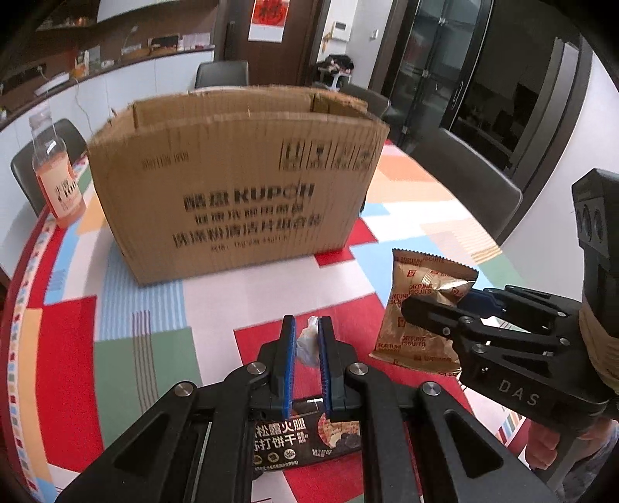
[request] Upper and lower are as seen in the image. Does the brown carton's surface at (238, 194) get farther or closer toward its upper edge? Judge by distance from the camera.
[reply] closer
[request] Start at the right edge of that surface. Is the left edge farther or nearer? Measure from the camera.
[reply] nearer
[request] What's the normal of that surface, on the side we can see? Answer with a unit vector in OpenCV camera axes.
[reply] [0.37, 0.72, -0.58]
